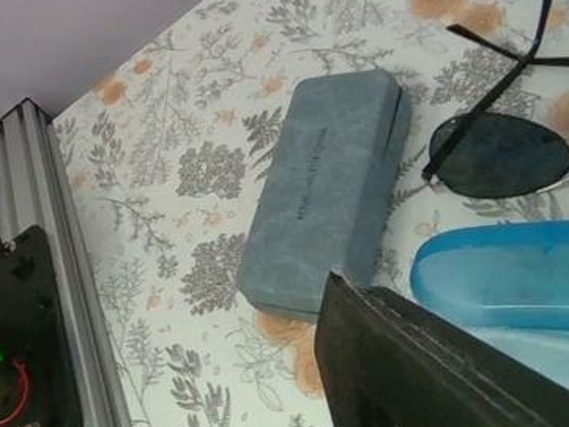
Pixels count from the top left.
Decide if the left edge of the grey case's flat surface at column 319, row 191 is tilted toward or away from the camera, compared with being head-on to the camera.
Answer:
away from the camera
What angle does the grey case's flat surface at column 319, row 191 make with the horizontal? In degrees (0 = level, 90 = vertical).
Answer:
1 degree
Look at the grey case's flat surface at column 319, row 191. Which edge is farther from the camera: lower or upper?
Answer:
the upper edge
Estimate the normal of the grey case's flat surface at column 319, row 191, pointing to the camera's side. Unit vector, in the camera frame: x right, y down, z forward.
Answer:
[-0.45, -0.51, -0.74]
